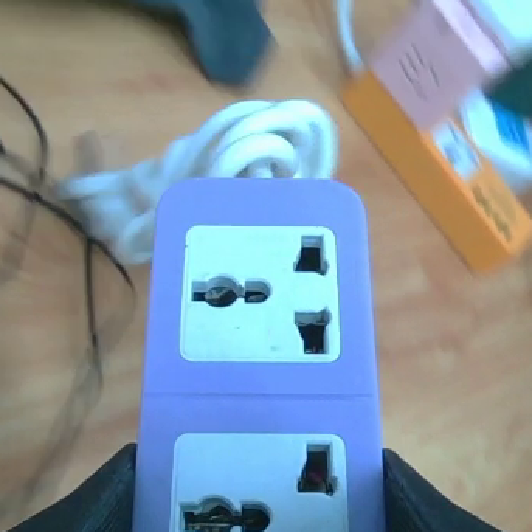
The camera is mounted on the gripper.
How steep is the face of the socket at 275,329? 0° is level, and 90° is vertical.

30°.

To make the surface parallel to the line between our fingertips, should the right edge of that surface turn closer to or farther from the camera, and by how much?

Turn it 1° closer to the camera.

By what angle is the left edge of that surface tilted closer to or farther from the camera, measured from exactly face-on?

2° closer to the camera.

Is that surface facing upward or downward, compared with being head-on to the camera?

Upward.

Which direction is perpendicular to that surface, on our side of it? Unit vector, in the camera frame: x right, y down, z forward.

x=0.01, y=-0.54, z=-0.84

